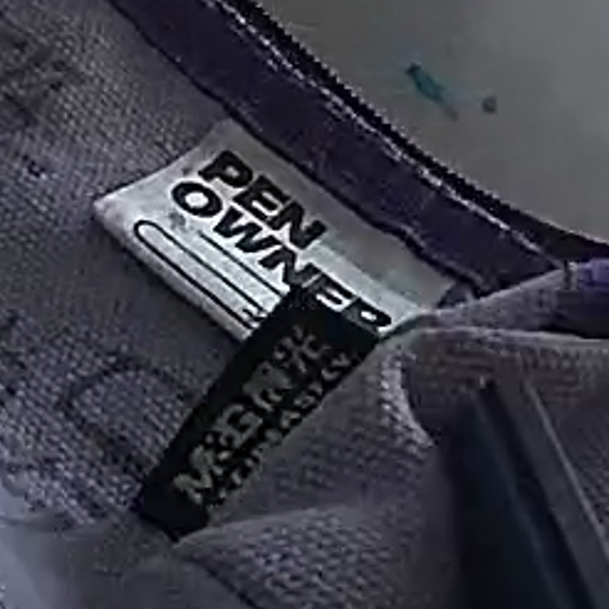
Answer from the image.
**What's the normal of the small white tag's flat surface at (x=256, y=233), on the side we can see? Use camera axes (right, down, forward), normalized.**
x=0.35, y=-0.66, z=-0.67

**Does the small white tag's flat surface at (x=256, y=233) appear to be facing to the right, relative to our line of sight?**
Yes.

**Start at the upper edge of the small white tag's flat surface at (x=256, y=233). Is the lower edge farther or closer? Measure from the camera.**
Closer.

